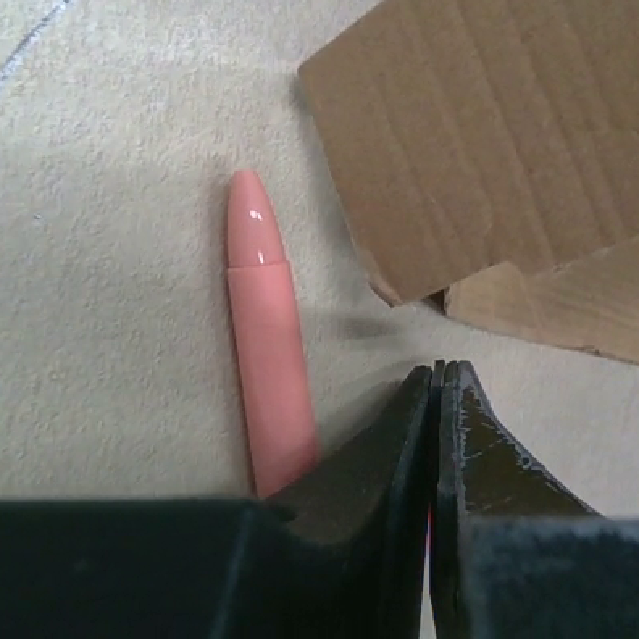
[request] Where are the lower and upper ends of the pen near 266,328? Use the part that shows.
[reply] 289,491 and 245,170
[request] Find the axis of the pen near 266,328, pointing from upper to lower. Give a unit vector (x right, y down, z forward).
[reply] (0.14, 0.99, 0.10)
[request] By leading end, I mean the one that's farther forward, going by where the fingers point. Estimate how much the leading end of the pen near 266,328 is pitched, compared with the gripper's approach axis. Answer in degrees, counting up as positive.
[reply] 44
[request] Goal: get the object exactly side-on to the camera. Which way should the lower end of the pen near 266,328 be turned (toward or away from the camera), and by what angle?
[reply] turn it 6° toward the camera
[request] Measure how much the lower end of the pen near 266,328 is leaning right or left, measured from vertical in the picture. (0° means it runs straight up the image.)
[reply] 8° right
